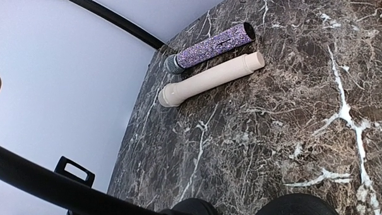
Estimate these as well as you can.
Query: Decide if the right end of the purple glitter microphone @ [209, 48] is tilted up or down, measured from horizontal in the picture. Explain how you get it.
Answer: Ends: right [252, 28]; left [167, 70]
Result: up
